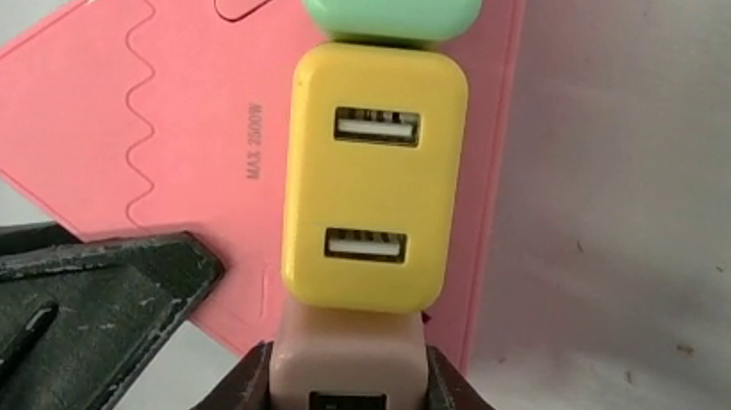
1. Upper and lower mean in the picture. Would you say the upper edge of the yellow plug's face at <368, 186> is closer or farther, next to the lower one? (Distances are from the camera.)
closer
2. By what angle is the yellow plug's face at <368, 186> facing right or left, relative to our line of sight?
right by 1 deg
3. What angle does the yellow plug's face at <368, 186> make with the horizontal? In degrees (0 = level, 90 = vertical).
46 deg
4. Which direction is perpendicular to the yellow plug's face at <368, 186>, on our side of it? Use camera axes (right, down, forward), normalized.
x=0.01, y=0.22, z=-0.97
